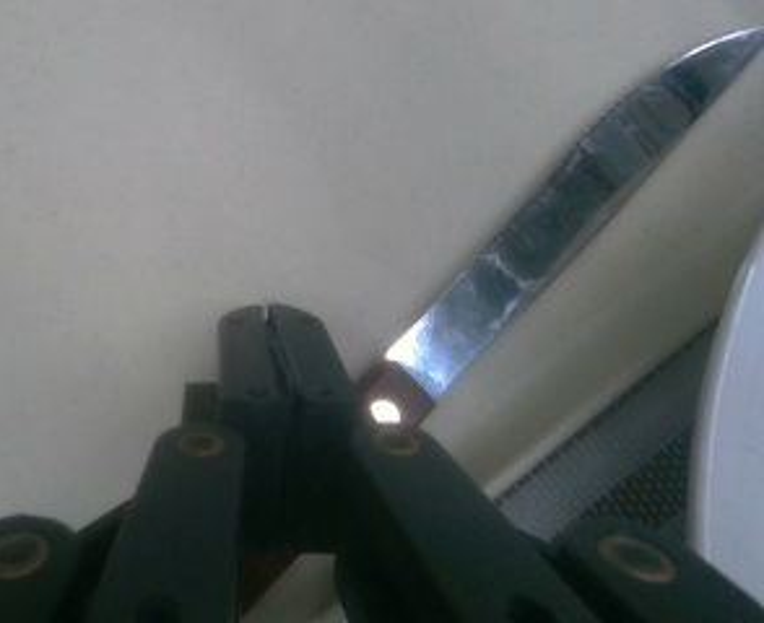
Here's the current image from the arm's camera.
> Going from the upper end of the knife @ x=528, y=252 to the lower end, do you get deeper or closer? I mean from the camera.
Closer.
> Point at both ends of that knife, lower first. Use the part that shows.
x=375, y=419 and x=743, y=20
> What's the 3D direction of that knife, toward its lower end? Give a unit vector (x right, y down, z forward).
[-0.65, 0.72, -0.25]
